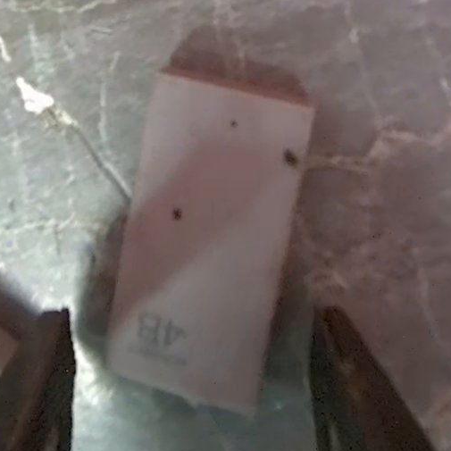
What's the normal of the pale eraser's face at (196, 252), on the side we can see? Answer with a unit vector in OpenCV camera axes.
[-0.09, 0.32, -0.94]

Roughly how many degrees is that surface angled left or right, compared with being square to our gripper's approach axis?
8 deg left.

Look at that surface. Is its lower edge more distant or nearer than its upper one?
More distant.

